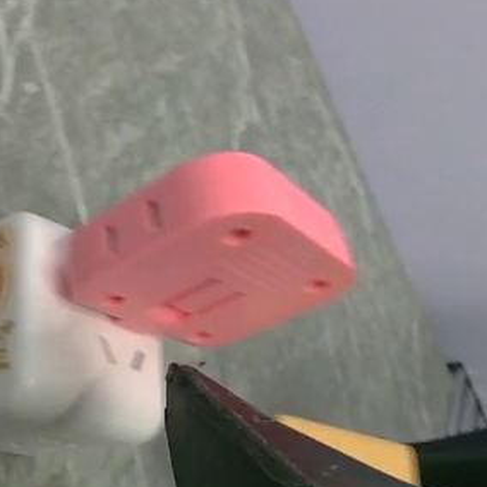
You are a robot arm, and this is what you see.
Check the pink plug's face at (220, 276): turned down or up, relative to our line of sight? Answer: down
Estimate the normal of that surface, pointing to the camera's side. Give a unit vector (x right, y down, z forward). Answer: x=0.22, y=0.84, z=-0.49
